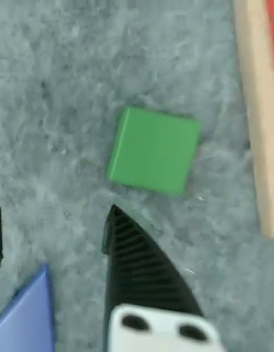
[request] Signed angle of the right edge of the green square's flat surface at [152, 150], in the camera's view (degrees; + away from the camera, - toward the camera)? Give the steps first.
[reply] Normal (right, down, forward): x=0.27, y=0.11, z=-0.96
Result: 18
